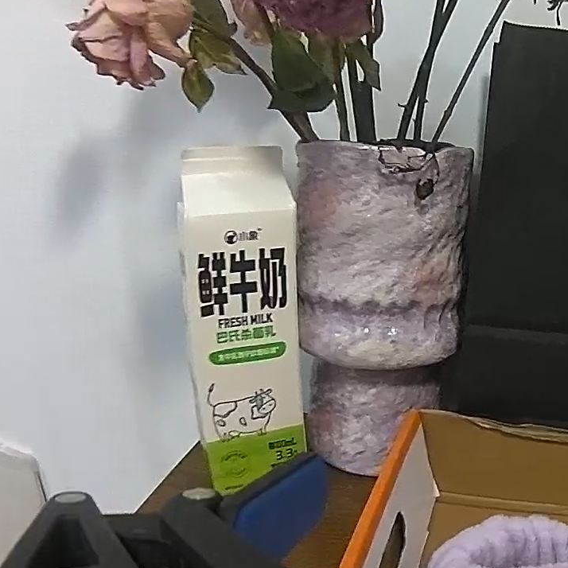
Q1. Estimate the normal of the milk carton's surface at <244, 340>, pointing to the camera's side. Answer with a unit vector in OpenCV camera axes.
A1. (0.23, 0.23, -0.95)

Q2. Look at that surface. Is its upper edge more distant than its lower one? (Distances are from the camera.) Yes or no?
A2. no

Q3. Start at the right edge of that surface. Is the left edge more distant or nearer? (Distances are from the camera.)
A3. nearer

